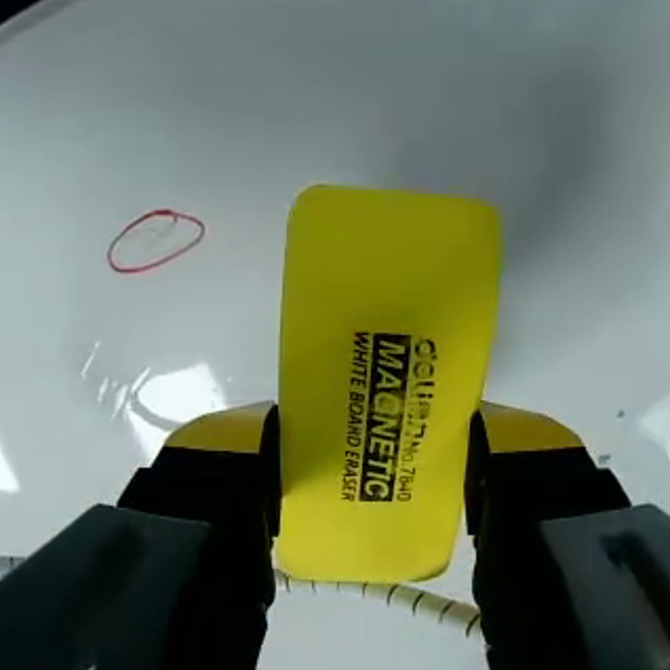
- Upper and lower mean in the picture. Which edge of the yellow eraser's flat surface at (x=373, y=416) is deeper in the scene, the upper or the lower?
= The lower edge
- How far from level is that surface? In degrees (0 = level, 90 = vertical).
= 3°
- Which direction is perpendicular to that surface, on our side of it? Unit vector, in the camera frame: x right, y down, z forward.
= x=-0.03, y=0.27, z=-0.96
